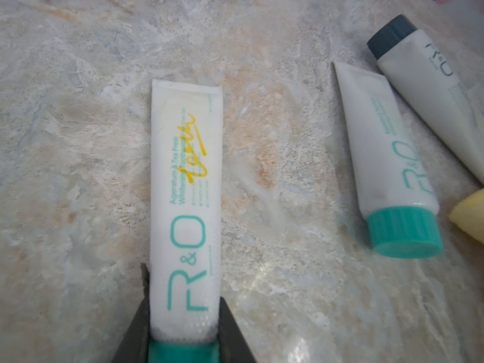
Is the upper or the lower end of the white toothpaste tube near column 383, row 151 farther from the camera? upper
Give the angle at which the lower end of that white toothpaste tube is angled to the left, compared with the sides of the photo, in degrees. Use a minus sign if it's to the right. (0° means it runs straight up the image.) -18
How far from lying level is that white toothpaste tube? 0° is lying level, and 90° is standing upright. 8°
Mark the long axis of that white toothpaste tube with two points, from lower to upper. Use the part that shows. column 416, row 258 and column 352, row 53
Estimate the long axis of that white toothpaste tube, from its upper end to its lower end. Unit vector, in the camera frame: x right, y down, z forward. x=-0.09, y=0.82, z=-0.56
